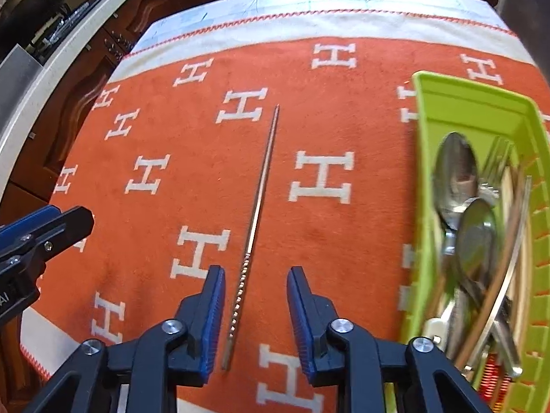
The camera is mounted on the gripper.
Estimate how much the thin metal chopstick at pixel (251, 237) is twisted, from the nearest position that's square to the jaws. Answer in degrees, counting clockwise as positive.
13
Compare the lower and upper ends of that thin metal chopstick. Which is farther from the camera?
The upper end
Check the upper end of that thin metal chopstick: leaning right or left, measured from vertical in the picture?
Right
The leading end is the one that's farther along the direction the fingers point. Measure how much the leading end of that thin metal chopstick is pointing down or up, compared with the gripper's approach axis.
56 degrees up
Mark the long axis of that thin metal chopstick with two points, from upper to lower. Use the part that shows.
(278, 104) and (224, 370)
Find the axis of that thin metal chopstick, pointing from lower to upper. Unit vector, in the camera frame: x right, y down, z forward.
x=0.16, y=-0.93, z=0.34
